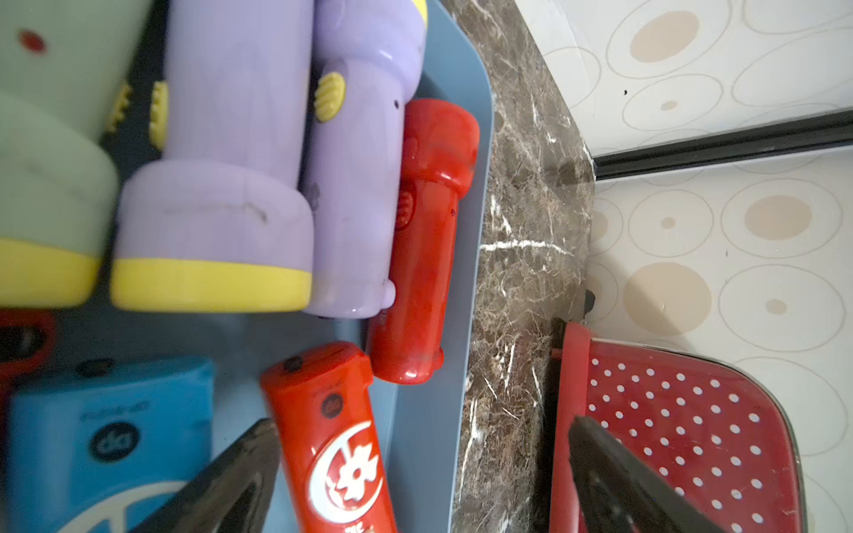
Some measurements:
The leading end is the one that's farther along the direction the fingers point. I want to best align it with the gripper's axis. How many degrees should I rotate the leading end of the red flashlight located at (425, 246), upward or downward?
Turn it 62° down
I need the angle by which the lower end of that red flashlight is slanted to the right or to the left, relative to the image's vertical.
11° left
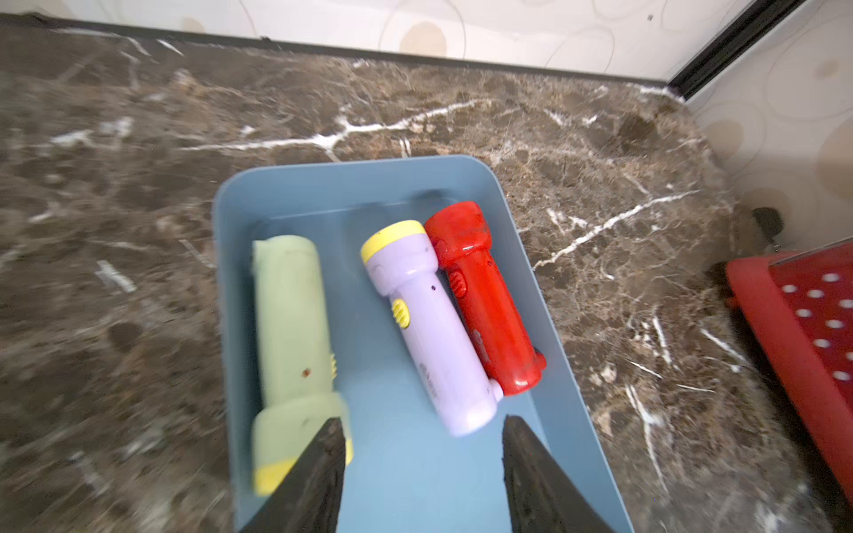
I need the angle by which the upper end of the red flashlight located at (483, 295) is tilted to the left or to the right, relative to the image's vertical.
20° left
